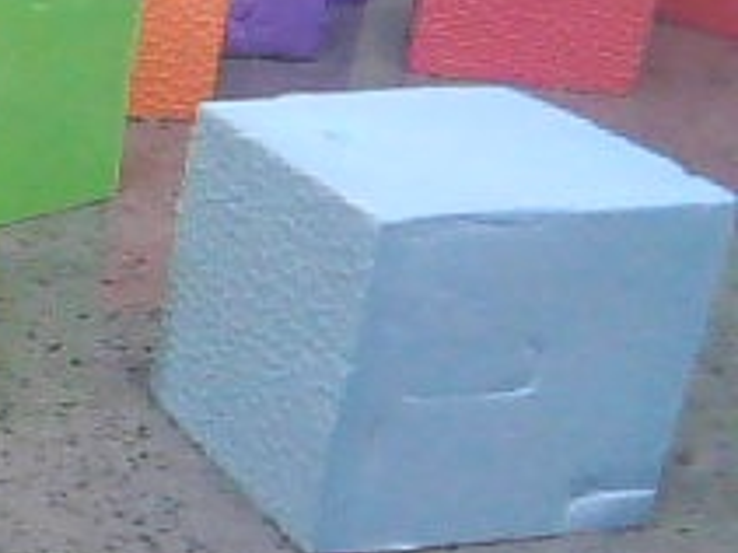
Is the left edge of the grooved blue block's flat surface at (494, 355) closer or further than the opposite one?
Closer
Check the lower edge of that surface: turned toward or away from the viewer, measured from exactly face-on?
Away from the viewer
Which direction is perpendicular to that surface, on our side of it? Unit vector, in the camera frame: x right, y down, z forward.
[0.50, 0.39, -0.77]
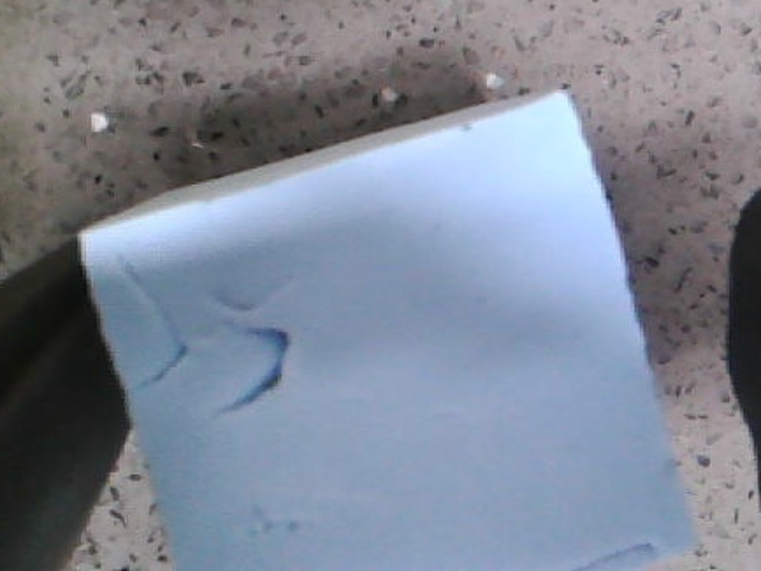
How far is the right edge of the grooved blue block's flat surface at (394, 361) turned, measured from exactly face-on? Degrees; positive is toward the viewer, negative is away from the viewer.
-4
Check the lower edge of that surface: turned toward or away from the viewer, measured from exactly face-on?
Away from the viewer
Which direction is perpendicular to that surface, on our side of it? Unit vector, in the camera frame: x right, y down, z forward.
[0.06, 0.18, -0.98]
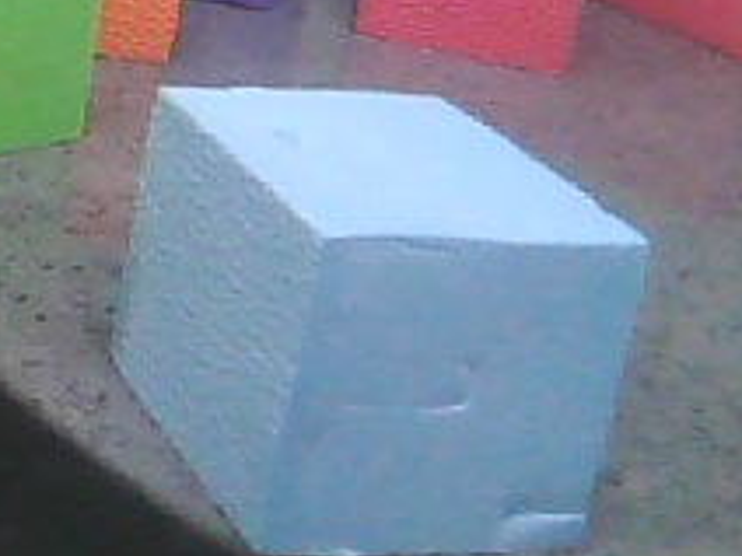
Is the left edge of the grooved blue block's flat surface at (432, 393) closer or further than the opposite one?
Closer
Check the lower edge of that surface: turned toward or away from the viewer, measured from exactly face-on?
Away from the viewer
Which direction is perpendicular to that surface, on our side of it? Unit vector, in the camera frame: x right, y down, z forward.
[0.49, 0.46, -0.74]
